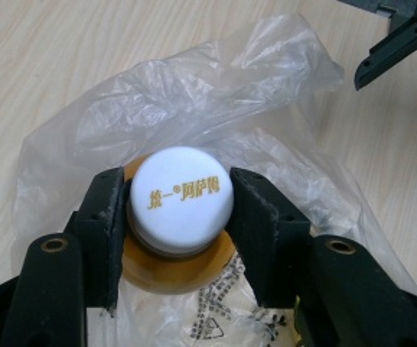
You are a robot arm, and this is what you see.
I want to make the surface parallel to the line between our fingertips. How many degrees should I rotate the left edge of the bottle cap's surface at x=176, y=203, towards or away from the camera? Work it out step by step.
Normal (right, down, forward): (0.21, -0.28, -0.94)
Line between the fingertips: (0.98, 0.00, 0.18)
Result: Turn it 2 deg away from the camera
